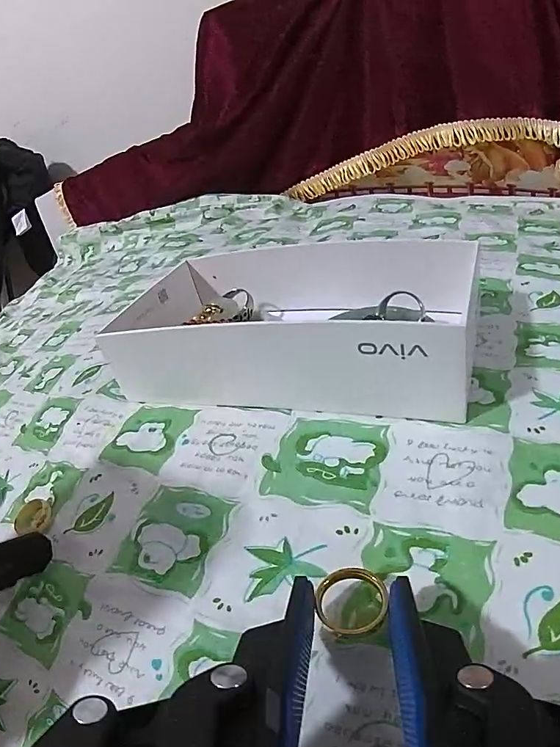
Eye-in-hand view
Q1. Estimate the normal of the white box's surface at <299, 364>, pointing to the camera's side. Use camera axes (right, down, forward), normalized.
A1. (-0.39, 0.56, -0.73)

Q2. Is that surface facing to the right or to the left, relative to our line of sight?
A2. Left

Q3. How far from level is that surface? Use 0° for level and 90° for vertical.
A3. 87 deg

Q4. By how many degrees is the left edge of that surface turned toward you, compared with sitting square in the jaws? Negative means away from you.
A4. -17

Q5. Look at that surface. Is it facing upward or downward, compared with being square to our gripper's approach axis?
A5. Down

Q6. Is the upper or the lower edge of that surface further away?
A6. Lower

